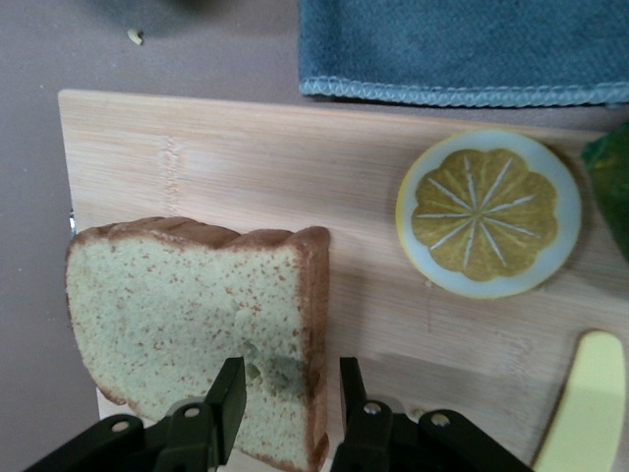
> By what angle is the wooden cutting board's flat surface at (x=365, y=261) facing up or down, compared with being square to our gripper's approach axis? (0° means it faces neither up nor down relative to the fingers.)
down by 9 degrees
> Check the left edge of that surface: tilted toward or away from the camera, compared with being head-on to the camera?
away
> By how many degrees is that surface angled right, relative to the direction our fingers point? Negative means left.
-22
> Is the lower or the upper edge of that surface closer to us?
upper
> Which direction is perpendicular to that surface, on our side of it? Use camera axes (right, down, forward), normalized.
x=-0.36, y=0.26, z=-0.90
